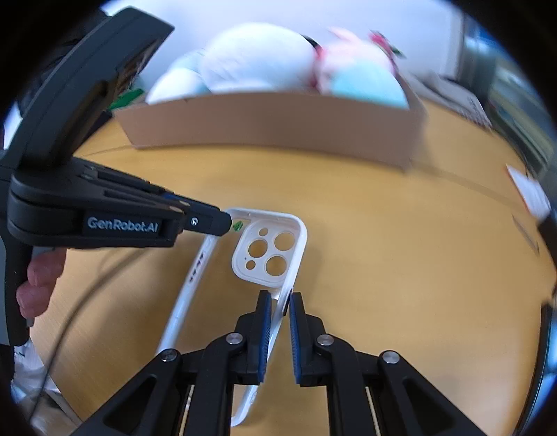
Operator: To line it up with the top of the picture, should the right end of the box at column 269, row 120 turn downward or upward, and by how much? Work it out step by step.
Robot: Ends: right column 422, row 147; left column 115, row 135
Result: Turn it up by 2 deg.
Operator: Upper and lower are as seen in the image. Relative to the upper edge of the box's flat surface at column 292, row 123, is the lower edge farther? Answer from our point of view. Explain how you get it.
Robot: Normal (right, down, forward): x=-0.27, y=0.80, z=-0.54
Result: Yep.
